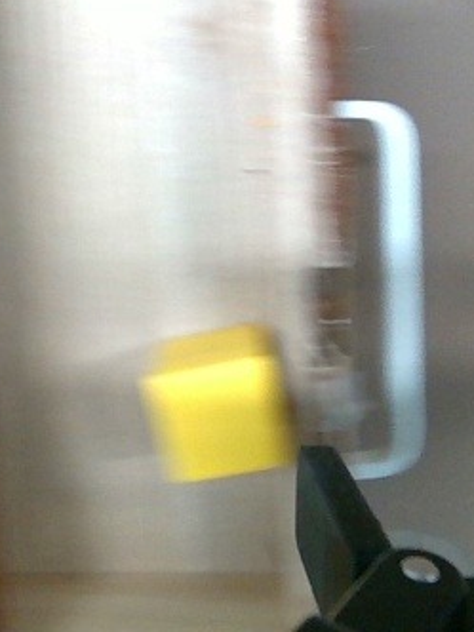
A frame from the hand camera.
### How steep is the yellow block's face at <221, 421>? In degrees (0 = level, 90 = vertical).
3°.

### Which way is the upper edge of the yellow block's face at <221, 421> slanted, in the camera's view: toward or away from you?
Toward.

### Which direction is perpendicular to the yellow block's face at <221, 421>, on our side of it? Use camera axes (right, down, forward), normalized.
(0.02, 0.35, -0.94)

